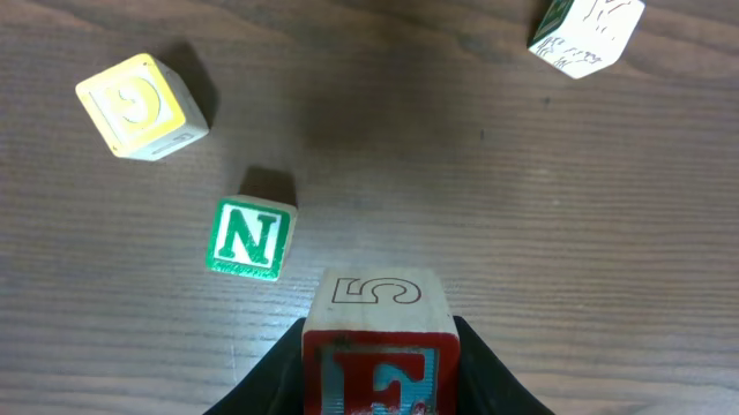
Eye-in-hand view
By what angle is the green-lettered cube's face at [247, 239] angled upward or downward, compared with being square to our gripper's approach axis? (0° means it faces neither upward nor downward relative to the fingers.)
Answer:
23° upward
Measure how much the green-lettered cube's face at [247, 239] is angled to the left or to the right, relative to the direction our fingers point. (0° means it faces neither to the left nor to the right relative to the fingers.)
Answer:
9° to the right
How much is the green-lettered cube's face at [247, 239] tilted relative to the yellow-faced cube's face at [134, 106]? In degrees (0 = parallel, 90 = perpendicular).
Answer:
1°
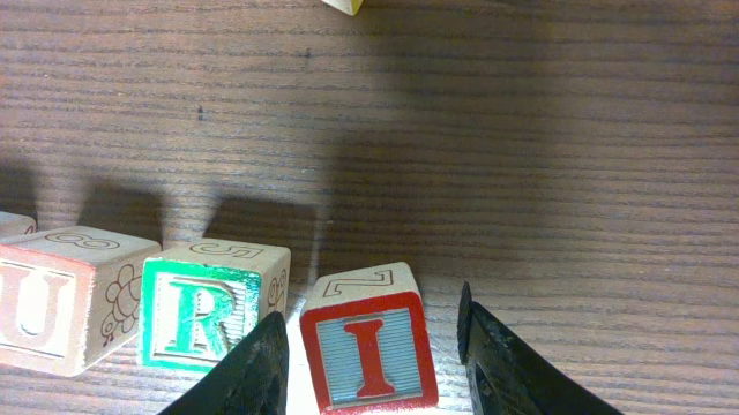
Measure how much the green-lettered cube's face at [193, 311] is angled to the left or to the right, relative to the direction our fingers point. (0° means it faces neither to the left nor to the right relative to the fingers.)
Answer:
1° to the left
